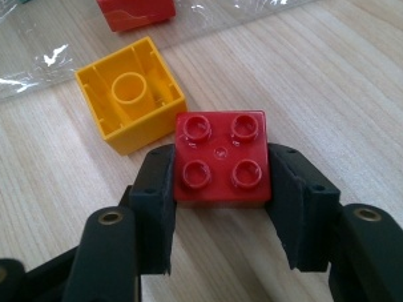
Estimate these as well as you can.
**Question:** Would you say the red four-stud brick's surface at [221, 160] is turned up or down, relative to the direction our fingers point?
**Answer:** up

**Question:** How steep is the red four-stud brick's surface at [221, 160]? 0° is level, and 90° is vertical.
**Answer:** 4°

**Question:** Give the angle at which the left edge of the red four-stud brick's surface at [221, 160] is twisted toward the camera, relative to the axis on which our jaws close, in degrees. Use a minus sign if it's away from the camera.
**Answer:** -2

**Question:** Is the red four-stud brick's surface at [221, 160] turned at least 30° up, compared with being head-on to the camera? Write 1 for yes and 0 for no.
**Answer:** 0

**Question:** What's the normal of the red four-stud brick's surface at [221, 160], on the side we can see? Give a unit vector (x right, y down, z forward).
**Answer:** x=-0.02, y=-0.26, z=-0.97

